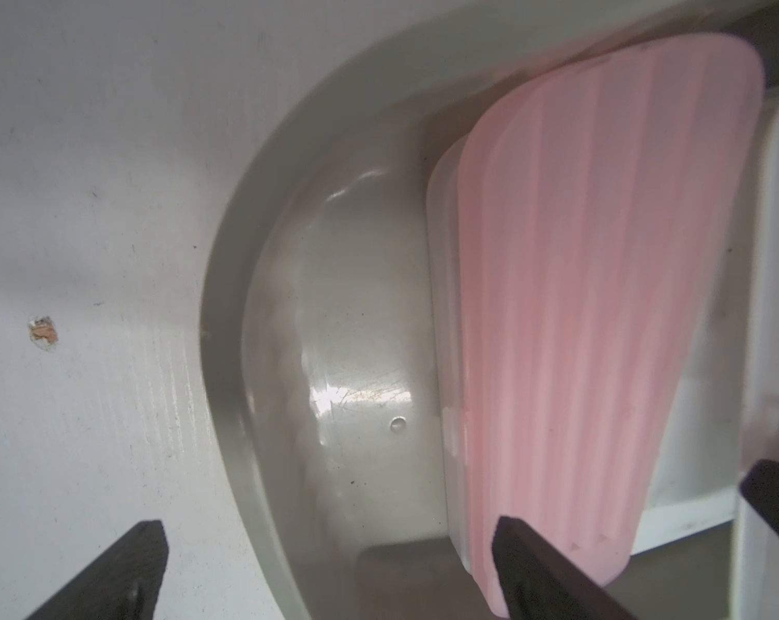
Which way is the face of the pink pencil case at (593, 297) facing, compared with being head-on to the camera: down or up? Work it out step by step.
Normal (right, down, forward): (0.38, 0.36, -0.85)
Result: Down
